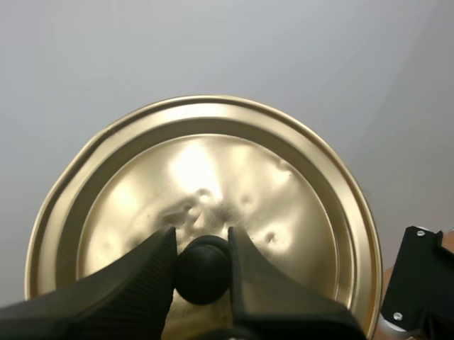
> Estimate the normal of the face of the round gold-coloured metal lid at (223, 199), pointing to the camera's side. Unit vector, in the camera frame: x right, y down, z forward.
x=-0.05, y=-0.13, z=-0.99
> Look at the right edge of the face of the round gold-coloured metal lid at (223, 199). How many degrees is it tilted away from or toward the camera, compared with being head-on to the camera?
Toward by 4 deg.
